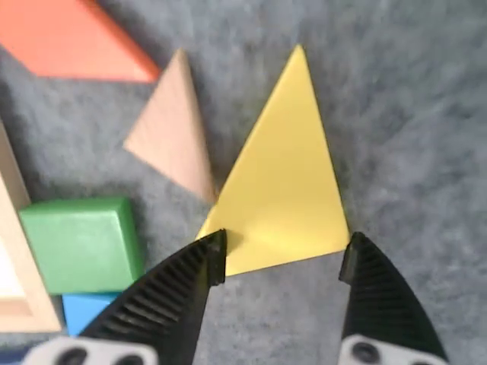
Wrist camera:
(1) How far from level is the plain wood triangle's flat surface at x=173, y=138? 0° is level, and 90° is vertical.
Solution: 1°
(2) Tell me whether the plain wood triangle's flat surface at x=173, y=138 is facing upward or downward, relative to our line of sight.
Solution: down
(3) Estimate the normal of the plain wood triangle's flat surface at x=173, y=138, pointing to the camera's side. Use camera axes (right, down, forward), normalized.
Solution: x=-0.06, y=0.46, z=-0.89
